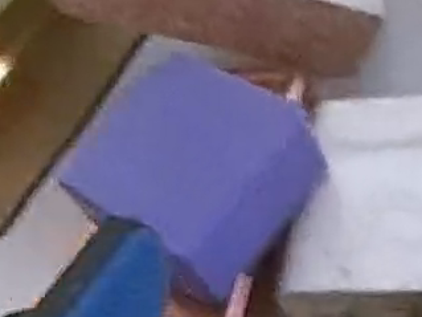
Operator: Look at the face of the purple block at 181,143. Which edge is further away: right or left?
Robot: Left
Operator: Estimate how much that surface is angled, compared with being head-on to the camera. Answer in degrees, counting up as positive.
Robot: 37
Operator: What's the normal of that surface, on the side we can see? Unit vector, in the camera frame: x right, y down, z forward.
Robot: [-0.33, -0.55, -0.77]
